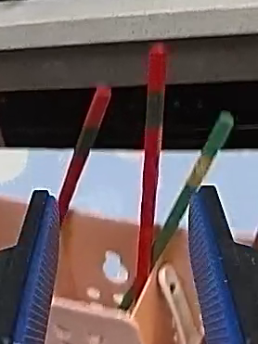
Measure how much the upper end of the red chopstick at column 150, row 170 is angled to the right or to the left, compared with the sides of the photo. Right by 4 degrees.
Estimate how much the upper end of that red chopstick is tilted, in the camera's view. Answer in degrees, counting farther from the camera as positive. -21
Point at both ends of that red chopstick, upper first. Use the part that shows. column 159, row 42 and column 140, row 297
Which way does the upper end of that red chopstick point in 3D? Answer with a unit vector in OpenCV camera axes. x=0.06, y=-0.94, z=-0.35
